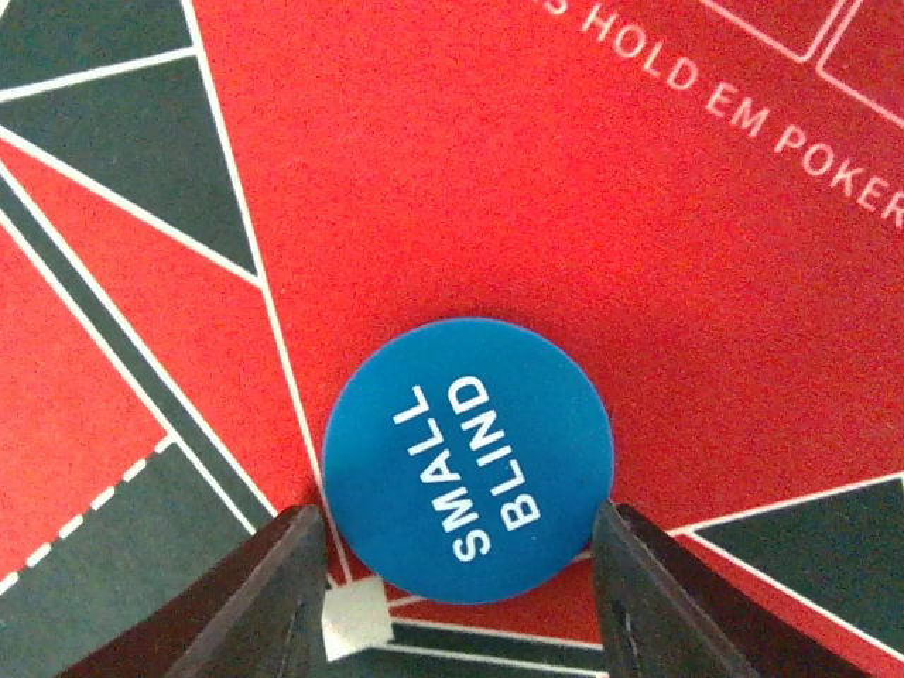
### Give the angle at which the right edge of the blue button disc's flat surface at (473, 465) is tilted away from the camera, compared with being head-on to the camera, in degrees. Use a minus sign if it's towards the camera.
4

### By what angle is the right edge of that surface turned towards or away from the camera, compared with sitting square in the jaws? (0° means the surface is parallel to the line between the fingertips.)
Away by 2 deg.

